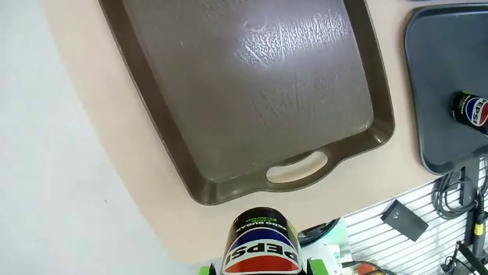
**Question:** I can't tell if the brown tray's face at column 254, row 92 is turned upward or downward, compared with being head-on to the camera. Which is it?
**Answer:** Downward

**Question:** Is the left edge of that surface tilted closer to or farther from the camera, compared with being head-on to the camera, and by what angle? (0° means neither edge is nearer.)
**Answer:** 5 degrees closer to the camera

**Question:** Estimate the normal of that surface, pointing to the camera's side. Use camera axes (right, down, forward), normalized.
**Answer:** x=0.05, y=0.31, z=-0.95

